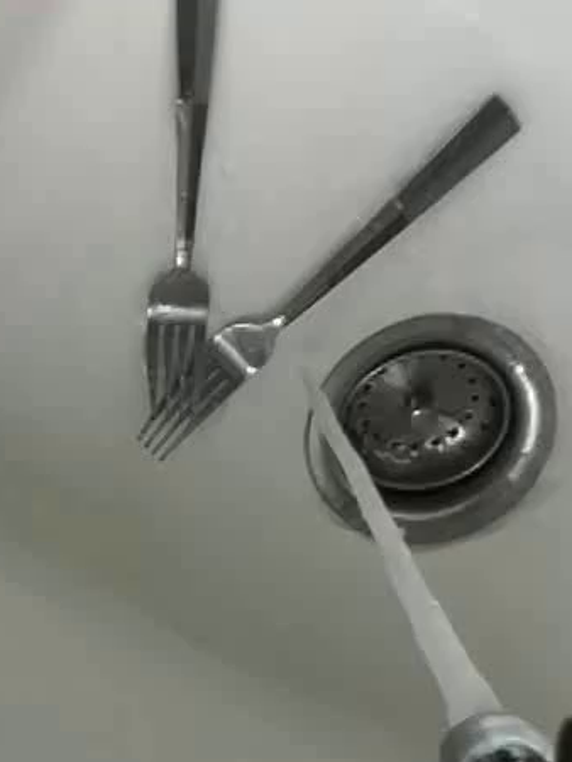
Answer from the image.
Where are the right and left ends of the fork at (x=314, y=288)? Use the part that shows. (x=511, y=111) and (x=141, y=442)
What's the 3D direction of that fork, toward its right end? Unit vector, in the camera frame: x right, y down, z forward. [0.75, -0.66, -0.01]
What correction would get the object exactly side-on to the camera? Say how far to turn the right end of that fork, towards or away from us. turn it towards us by 3 degrees
